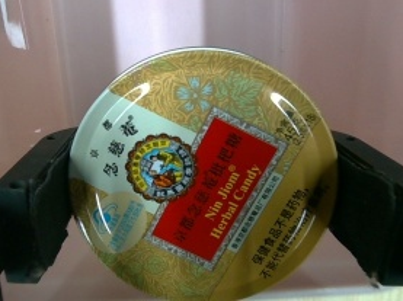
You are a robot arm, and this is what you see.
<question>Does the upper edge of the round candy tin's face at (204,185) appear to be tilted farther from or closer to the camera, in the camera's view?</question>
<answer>closer to the camera</answer>
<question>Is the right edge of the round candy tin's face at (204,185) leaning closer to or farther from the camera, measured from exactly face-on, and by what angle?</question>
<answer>6° farther from the camera</answer>
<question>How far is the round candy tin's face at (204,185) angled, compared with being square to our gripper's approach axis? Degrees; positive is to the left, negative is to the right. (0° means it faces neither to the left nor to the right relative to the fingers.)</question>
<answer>1</answer>
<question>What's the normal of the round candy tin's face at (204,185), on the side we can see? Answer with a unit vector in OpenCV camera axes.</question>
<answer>[0.09, 0.27, -0.96]</answer>
